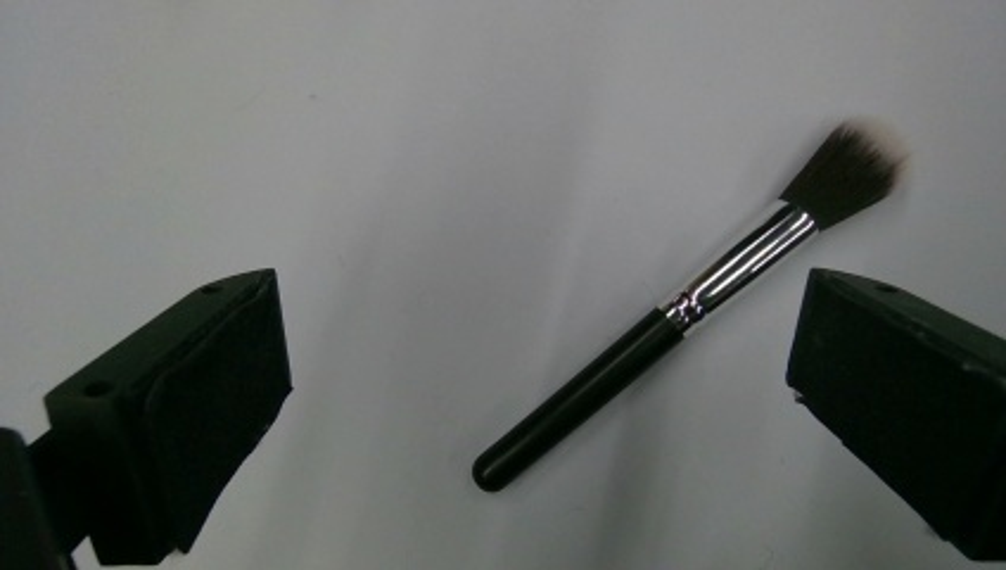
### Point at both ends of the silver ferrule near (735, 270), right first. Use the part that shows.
(804, 211) and (673, 323)

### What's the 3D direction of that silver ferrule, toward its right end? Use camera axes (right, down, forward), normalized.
(0.75, -0.66, -0.04)

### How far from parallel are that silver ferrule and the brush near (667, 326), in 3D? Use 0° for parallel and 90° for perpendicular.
2°

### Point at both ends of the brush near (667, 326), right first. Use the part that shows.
(893, 137) and (477, 483)

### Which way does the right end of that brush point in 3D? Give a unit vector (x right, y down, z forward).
(0.76, -0.65, -0.07)

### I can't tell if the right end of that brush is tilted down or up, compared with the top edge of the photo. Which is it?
up

